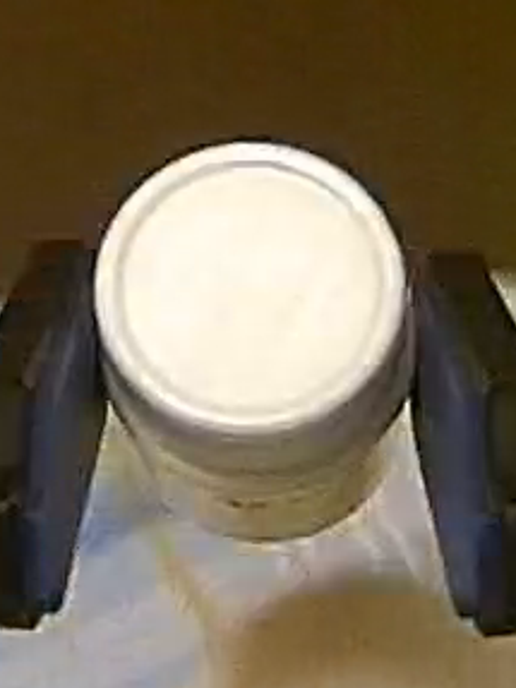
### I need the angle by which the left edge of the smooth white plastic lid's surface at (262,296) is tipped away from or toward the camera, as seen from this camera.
1 degree away from the camera.

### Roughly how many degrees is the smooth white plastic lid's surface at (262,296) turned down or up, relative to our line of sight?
20 degrees up.

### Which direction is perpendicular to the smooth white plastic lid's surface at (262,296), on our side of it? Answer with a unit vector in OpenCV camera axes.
[-0.01, -0.32, -0.95]

